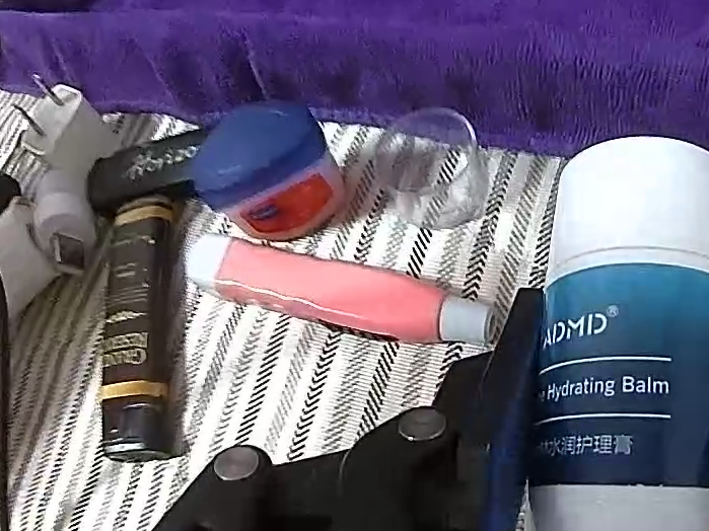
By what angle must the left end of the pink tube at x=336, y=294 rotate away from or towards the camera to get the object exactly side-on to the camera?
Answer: Turn it 27 deg towards the camera
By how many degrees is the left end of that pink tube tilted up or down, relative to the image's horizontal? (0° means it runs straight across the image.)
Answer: 13 deg up
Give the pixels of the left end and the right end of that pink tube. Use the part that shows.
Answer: x=186, y=255 and x=490, y=323
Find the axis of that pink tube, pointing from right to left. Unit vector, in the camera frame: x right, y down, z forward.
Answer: x=-0.90, y=-0.16, z=0.41
